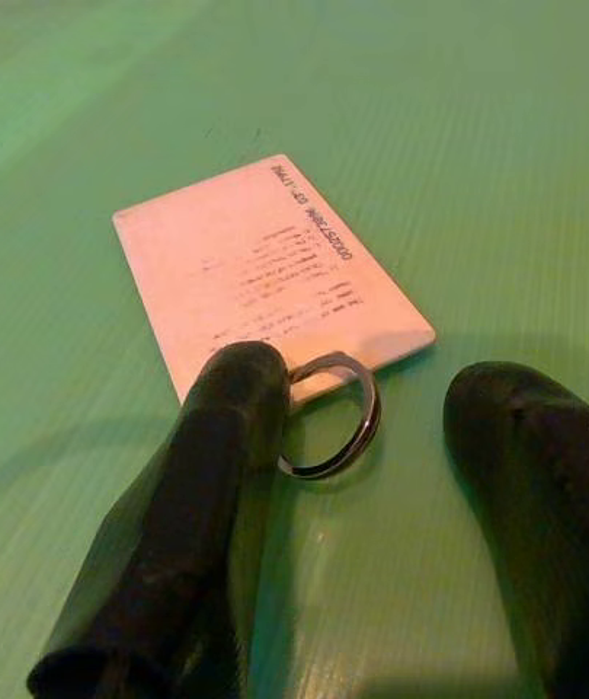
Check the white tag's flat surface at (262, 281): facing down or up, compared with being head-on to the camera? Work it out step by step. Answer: Normal (right, down, forward): [-0.22, -0.59, -0.78]
Result: Up.
